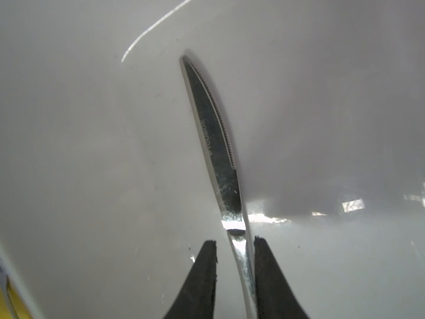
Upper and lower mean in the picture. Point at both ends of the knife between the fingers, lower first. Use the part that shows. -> (258, 316) and (190, 53)
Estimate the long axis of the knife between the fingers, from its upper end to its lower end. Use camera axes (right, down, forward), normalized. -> x=0.27, y=0.94, z=0.22
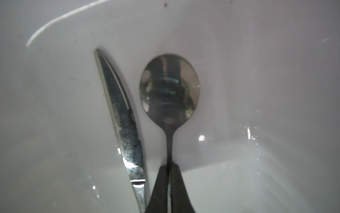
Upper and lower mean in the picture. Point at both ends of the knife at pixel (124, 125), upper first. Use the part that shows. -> (103, 48) and (146, 210)
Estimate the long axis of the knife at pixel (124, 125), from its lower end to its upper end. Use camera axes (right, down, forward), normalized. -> x=-0.14, y=-0.94, z=-0.32
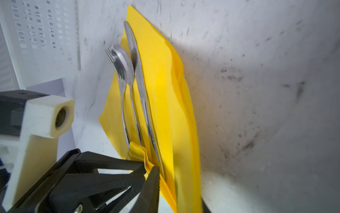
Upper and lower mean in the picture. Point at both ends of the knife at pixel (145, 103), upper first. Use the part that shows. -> (126, 20) and (163, 181)
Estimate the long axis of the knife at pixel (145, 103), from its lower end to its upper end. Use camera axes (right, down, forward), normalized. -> x=-0.24, y=-0.97, z=-0.03
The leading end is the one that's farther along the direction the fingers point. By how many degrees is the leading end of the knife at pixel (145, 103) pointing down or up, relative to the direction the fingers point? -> 63° up
